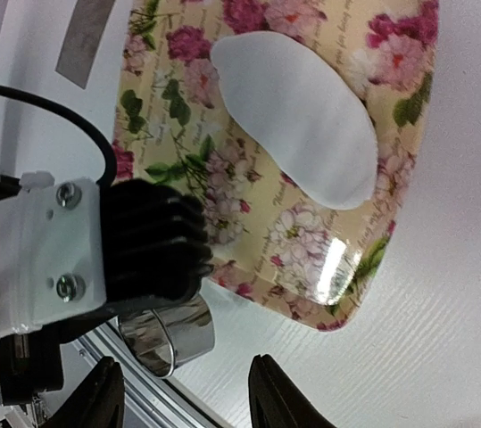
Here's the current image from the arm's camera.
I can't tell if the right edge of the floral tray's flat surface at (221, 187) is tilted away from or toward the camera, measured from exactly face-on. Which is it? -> toward the camera
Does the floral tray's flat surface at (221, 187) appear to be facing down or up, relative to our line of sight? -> down
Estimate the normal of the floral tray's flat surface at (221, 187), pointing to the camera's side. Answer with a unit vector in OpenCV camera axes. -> (-0.46, 0.20, -0.87)
